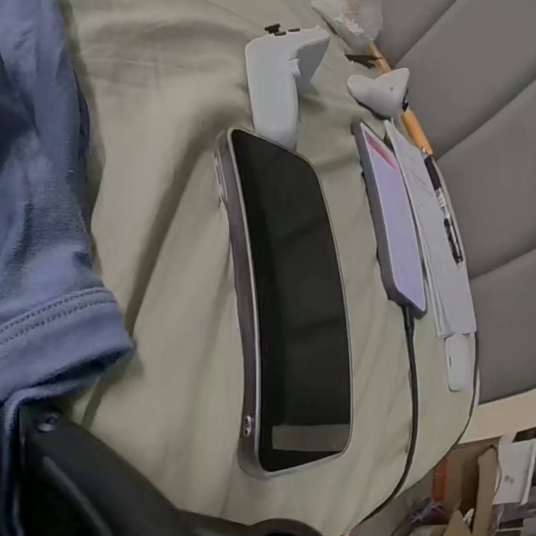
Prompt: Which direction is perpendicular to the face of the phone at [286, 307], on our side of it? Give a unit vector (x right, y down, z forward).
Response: [0.73, -0.29, -0.62]

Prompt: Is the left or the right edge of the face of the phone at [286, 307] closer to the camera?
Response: The left edge

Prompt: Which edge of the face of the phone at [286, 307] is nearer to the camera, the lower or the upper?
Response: The lower edge

